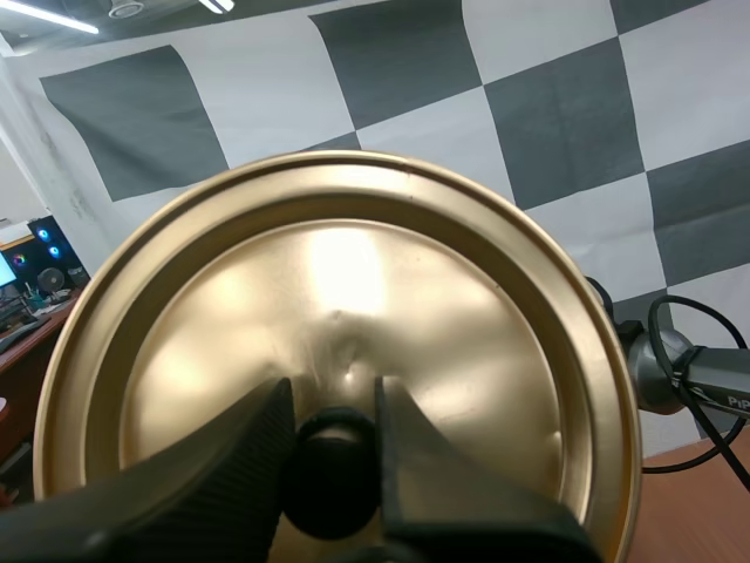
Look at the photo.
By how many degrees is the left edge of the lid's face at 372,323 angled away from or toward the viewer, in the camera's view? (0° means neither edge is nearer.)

away by 2 degrees

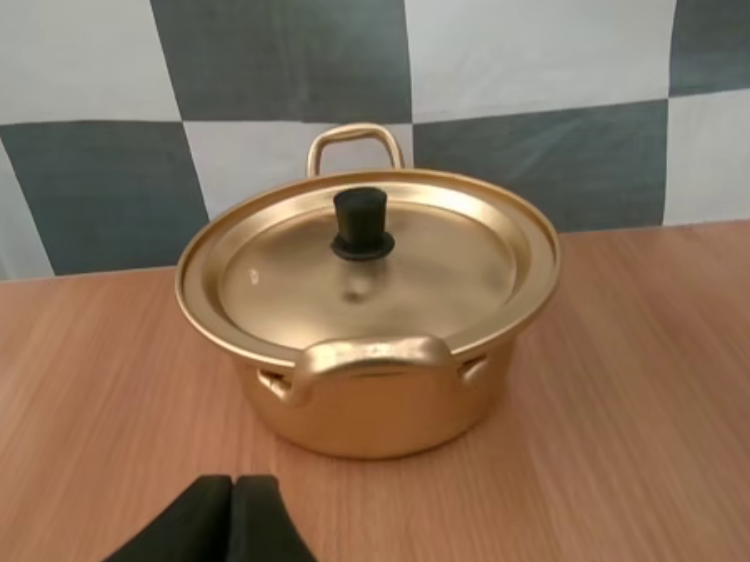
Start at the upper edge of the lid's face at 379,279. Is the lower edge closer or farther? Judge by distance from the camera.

closer

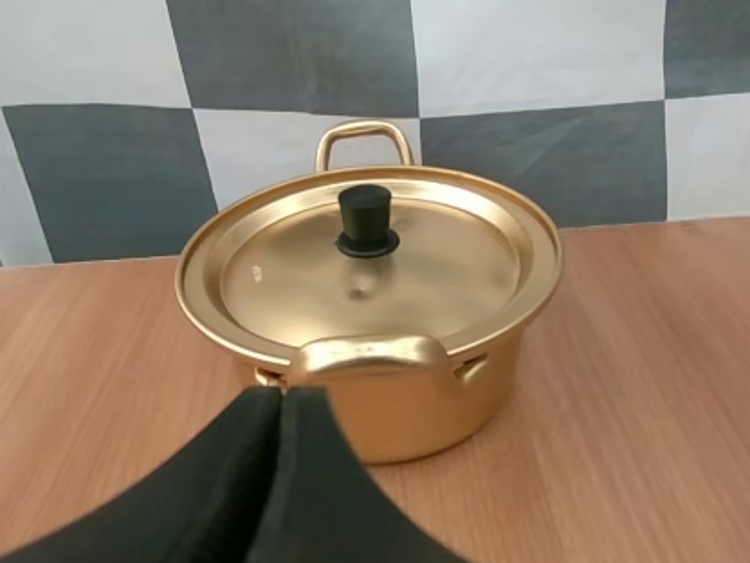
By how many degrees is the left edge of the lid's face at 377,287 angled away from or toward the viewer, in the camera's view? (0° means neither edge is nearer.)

away by 2 degrees

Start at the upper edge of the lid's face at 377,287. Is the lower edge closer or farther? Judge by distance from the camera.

closer

